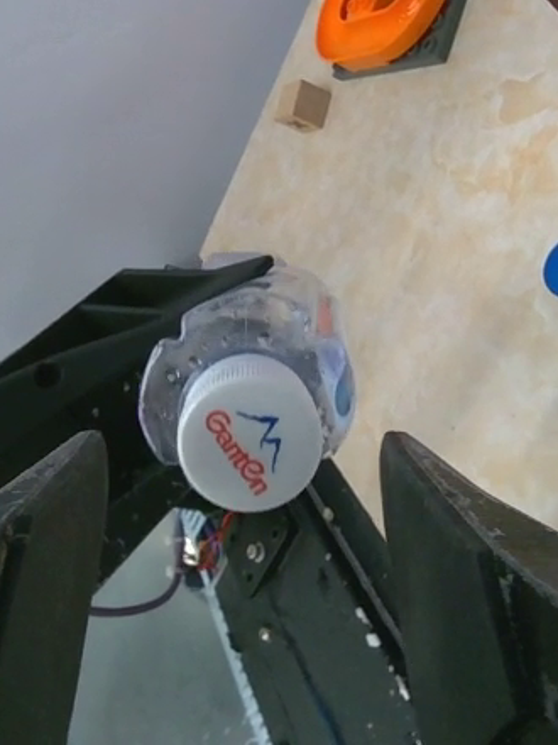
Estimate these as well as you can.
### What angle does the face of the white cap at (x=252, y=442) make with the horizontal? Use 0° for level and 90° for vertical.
64 deg

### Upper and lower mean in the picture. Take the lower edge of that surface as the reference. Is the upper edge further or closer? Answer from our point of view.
closer

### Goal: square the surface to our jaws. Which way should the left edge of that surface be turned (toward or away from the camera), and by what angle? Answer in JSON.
{"turn": "none", "degrees": 0}

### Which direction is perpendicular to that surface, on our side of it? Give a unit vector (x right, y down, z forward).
x=0.02, y=0.23, z=-0.97

